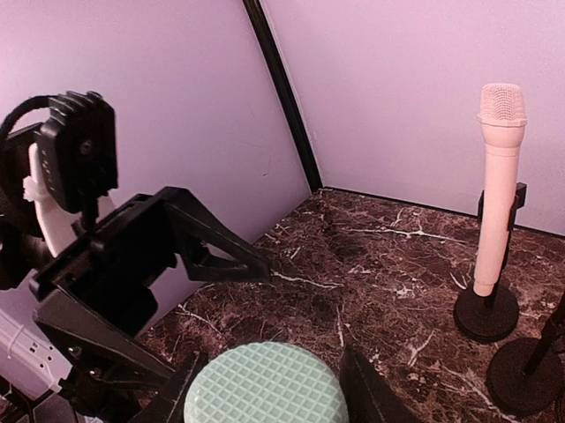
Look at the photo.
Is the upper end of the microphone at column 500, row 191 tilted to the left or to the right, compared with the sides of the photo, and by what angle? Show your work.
Ends: upper column 502, row 83; lower column 481, row 296
Result: 6° to the right
